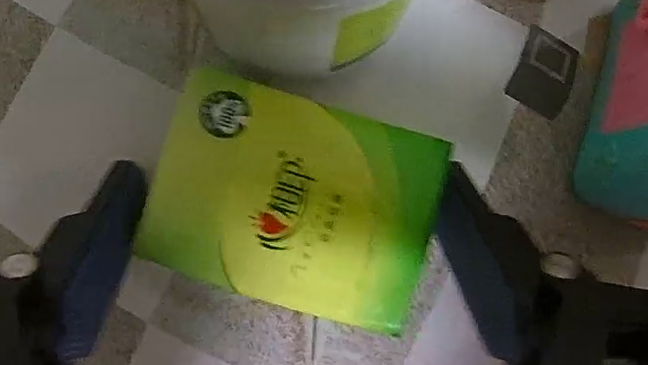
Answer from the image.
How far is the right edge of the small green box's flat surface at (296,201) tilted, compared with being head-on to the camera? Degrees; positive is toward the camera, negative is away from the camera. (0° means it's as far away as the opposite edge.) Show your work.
Normal (right, down, forward): (0.09, -0.03, -1.00)
Result: -2

